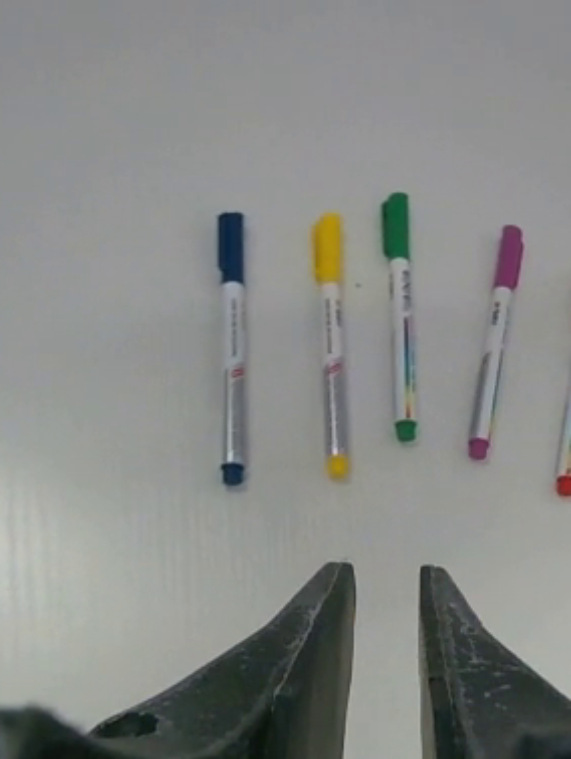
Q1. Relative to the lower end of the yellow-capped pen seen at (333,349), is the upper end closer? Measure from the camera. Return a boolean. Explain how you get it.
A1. Ends: upper (326,213); lower (339,479)
Axis, lower to upper (right, down, forward): x=-0.02, y=-0.90, z=0.43
Result: False

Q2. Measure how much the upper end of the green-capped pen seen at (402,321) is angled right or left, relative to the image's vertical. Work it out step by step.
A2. Ends: upper (394,193); lower (408,442)
Result: Left by 3 deg

